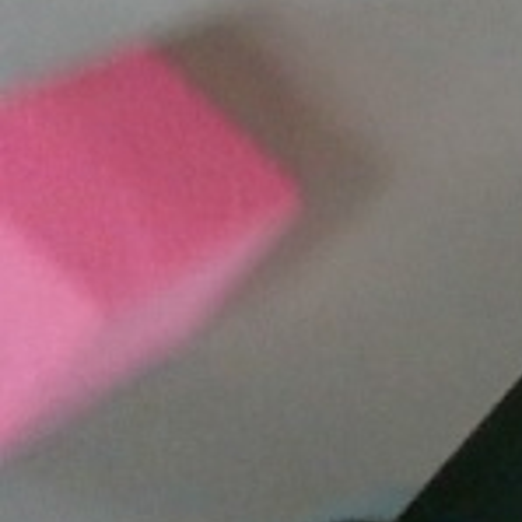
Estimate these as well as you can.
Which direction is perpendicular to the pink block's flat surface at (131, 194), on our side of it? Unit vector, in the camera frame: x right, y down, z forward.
x=0.43, y=-0.52, z=-0.74

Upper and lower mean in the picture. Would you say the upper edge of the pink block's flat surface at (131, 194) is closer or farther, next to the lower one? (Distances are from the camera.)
farther

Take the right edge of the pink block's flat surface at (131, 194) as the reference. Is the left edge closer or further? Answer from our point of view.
closer

